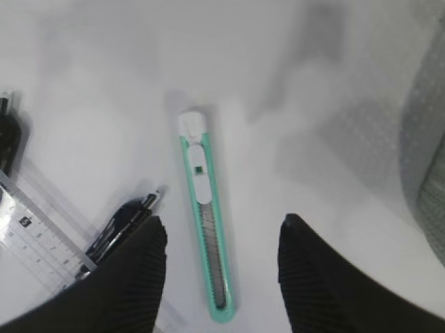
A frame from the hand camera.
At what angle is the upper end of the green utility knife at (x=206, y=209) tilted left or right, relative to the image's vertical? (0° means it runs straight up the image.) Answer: 10° left.
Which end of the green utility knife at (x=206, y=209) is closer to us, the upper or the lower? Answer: Upper.
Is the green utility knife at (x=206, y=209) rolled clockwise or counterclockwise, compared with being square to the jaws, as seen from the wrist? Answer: Counterclockwise.
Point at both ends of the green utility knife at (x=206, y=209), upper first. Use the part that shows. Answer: (x=189, y=108) and (x=225, y=322)
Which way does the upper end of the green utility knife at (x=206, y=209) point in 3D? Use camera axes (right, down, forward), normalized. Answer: x=-0.14, y=-0.94, z=-0.30
